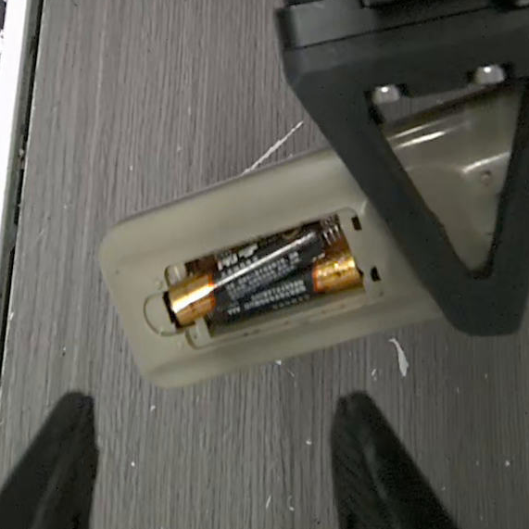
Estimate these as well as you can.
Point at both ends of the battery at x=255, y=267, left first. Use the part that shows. x=166, y=306 and x=341, y=229
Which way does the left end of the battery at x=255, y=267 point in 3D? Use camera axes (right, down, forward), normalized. x=-0.91, y=0.36, z=0.22
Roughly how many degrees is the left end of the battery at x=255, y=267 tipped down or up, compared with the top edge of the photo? 24° down
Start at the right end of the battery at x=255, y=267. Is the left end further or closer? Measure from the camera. further
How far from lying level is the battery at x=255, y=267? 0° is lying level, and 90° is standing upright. 22°
